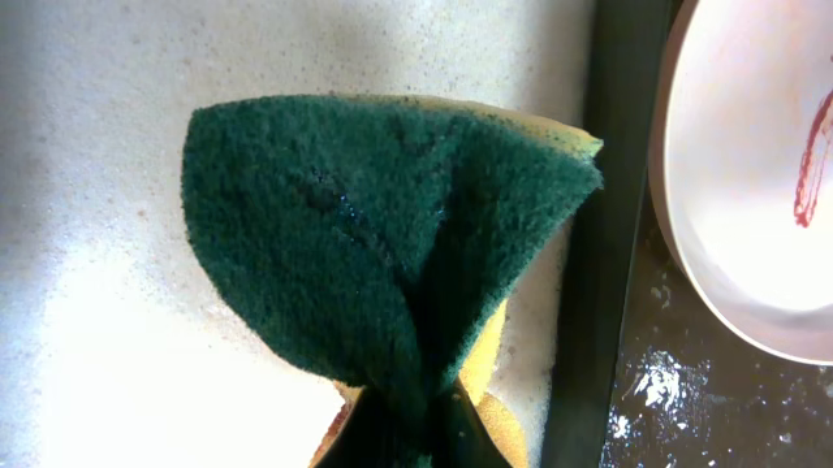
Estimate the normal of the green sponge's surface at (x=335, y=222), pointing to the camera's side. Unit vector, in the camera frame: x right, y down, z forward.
(0.09, 0.20, -0.98)

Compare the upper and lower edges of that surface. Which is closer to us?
The upper edge.

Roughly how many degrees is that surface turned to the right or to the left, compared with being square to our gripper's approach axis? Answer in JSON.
{"direction": "right", "degrees": 6}

